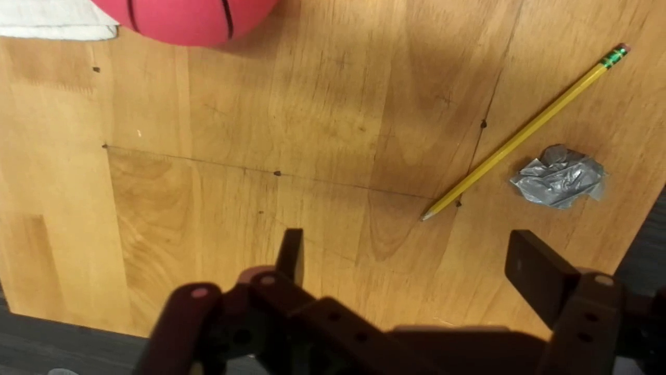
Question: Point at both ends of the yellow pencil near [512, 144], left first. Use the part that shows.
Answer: [421, 221] and [627, 45]

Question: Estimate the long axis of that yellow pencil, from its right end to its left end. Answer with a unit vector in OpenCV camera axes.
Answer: (-0.64, 0.66, 0.40)

